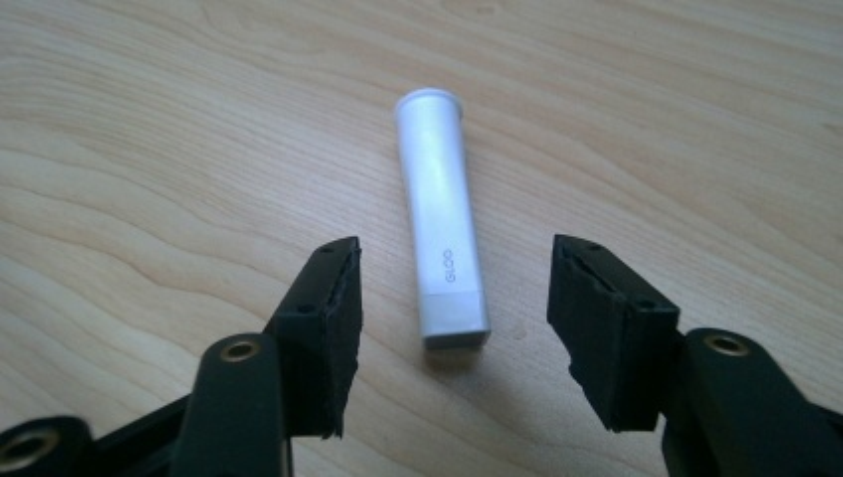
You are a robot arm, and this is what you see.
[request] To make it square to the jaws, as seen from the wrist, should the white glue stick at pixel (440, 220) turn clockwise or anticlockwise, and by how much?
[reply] Turn it clockwise by 9°.
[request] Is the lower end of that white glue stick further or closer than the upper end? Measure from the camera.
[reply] Closer.
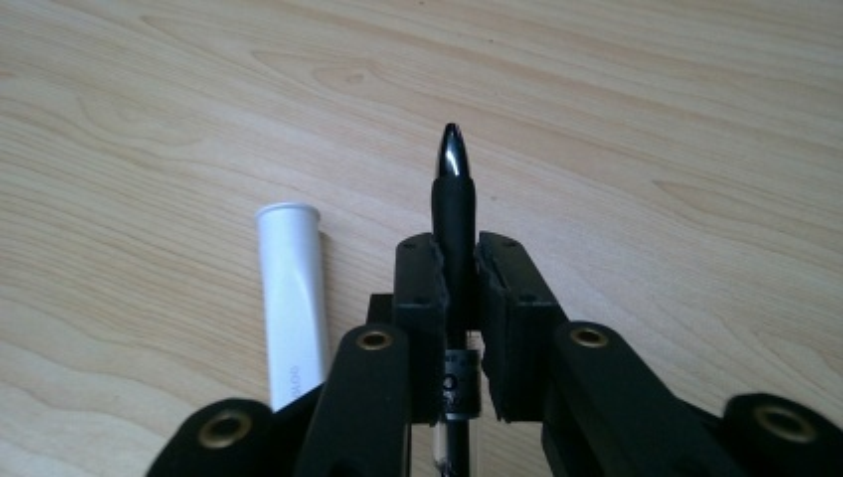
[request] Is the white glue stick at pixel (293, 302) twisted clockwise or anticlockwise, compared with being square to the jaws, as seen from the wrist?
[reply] Anticlockwise.
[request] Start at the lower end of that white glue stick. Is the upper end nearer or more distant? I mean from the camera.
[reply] More distant.
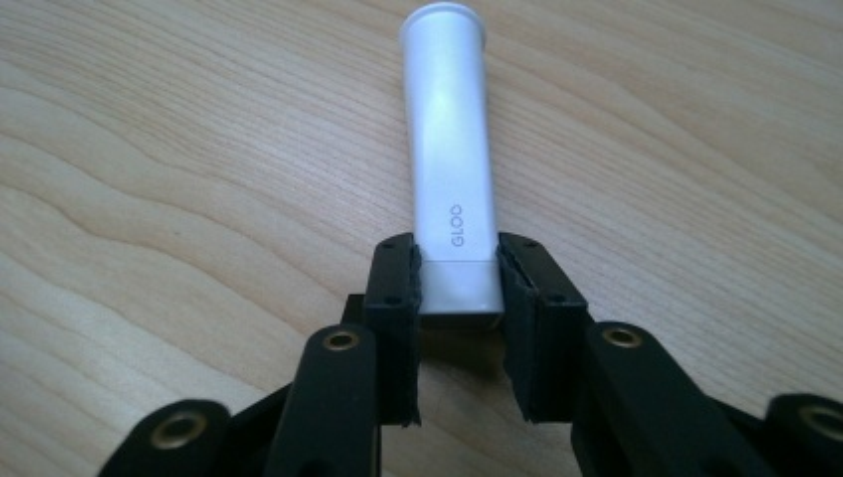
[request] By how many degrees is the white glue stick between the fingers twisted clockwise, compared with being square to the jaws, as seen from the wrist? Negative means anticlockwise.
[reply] -3
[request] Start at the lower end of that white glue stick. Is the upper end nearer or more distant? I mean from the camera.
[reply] More distant.
